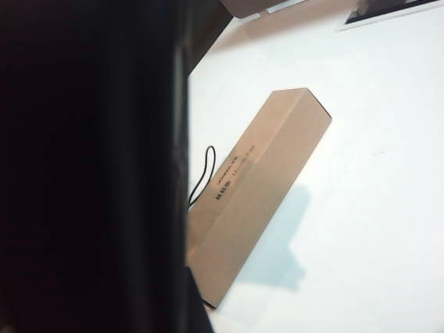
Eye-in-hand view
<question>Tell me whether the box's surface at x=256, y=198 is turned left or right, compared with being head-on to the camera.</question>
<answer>right</answer>
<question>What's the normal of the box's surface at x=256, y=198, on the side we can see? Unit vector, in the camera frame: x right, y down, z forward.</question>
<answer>(0.52, 0.10, -0.85)</answer>
